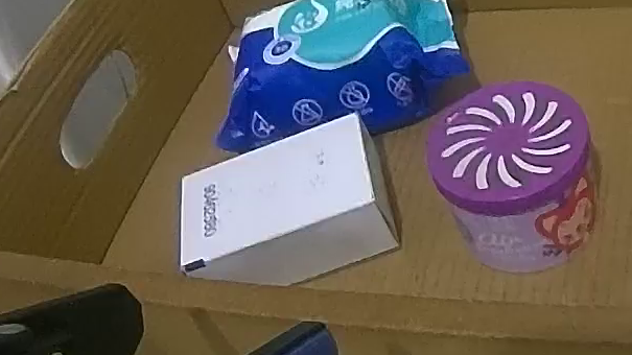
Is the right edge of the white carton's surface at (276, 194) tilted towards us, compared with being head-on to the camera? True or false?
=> true
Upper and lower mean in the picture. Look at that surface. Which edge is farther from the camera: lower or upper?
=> upper
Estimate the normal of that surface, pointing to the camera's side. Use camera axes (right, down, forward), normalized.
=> (-0.36, -0.60, -0.71)
